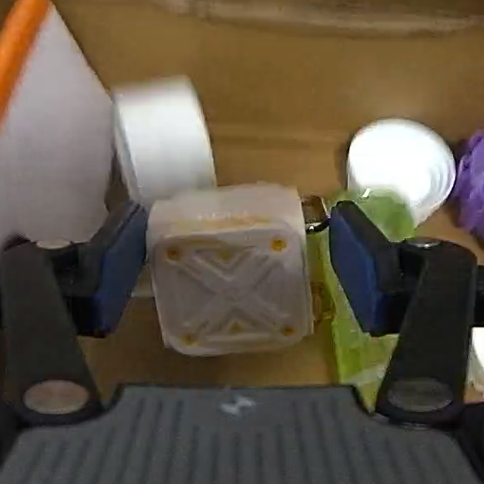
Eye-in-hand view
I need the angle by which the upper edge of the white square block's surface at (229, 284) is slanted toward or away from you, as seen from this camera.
22° toward
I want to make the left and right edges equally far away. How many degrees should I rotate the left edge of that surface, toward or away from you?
turn it 2° away from me
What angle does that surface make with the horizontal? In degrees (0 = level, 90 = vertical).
49°
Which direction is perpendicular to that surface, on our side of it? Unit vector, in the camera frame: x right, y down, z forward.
[0.05, 0.32, -0.95]
